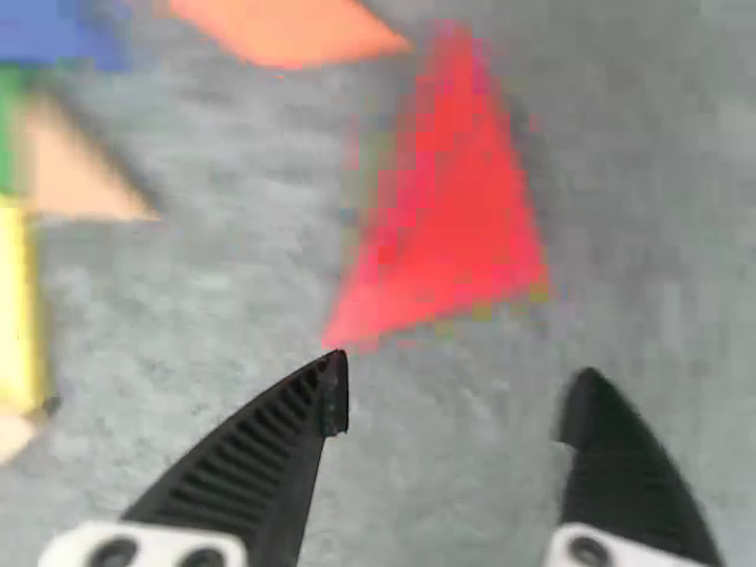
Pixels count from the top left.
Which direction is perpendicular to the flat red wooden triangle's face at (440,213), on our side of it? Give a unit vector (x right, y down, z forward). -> [-0.06, 0.28, -0.96]
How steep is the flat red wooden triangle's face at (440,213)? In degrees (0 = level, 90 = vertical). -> 0°
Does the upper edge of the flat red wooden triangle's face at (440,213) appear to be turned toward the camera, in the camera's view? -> yes
